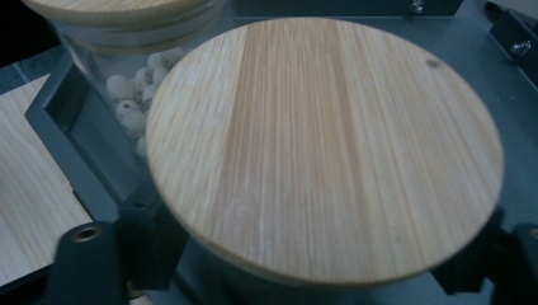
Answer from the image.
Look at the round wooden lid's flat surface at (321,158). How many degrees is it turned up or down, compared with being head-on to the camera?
Up by 34 deg.
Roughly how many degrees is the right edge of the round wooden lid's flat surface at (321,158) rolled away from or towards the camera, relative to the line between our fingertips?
0 deg.
